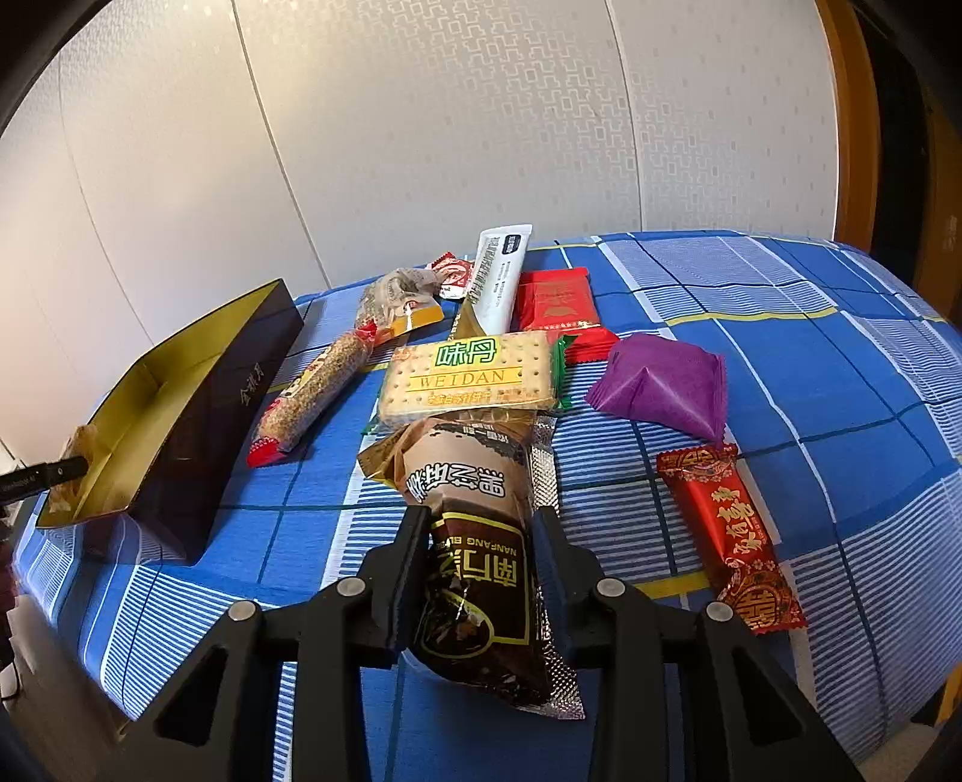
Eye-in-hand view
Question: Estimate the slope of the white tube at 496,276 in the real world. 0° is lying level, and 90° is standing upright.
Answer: 9°.

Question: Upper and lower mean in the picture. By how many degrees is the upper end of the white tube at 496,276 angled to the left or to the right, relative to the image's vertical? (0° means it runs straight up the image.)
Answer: 13° right.

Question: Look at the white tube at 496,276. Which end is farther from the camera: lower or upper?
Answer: Upper.

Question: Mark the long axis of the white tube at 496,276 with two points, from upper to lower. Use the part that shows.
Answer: 509,219 and 483,334

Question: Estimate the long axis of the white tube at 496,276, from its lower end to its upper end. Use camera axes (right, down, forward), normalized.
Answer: [0.15, -0.77, 0.62]

